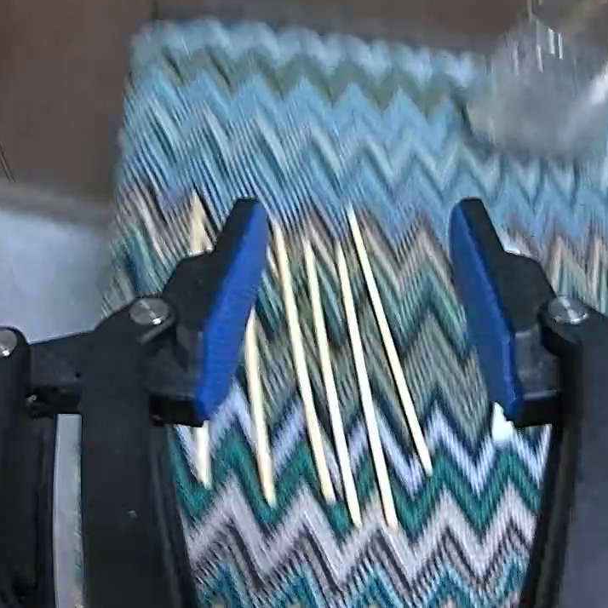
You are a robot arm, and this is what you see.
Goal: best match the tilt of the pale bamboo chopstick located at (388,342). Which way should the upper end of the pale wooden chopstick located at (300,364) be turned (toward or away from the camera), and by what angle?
Turn it 1° toward the camera
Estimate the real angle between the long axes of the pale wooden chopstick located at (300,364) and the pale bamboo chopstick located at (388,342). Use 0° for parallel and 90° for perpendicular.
2°
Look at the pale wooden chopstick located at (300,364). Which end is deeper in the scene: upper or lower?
Upper
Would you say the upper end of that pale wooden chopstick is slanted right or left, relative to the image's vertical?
Left
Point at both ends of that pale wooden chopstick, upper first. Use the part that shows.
(276,222) and (330,503)
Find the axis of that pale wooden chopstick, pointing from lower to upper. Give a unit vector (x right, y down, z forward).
[-0.16, -0.92, 0.35]
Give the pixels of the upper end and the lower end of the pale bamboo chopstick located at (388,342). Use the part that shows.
(348,206) and (429,474)
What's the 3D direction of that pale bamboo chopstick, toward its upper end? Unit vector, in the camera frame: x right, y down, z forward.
[-0.19, -0.92, 0.34]
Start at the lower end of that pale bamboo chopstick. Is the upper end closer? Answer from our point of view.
No
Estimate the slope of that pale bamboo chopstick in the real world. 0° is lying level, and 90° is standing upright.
0°
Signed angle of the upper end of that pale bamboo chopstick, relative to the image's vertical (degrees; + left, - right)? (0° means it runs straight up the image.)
17
